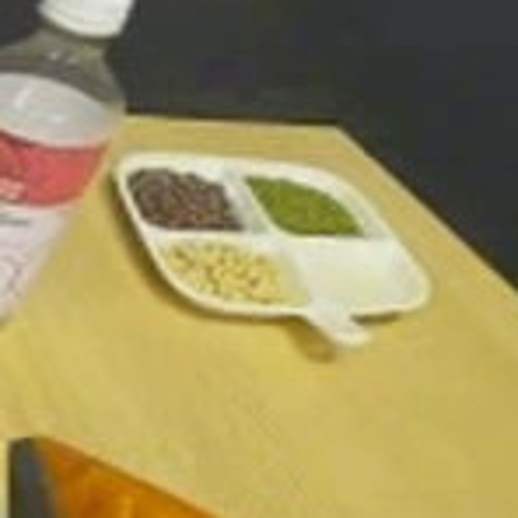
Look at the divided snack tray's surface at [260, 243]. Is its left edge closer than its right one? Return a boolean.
True
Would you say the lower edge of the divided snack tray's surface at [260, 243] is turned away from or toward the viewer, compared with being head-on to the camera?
Toward
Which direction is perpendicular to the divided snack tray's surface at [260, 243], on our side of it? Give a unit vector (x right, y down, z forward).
x=0.38, y=-0.76, z=-0.53
